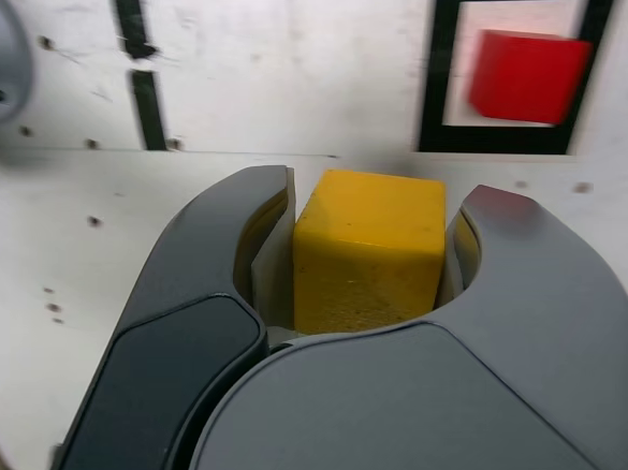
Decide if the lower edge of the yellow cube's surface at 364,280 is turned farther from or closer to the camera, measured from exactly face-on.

Farther

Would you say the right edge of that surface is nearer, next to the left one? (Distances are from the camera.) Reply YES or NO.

YES

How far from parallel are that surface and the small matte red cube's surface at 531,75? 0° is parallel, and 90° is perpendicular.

5 degrees

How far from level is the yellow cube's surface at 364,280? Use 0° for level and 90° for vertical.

8 degrees

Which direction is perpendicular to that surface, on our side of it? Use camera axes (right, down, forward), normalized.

[-0.23, 0.47, -0.85]

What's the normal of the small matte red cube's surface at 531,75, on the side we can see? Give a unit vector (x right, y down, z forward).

[-0.18, 0.55, -0.82]

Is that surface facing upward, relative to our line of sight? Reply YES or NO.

NO

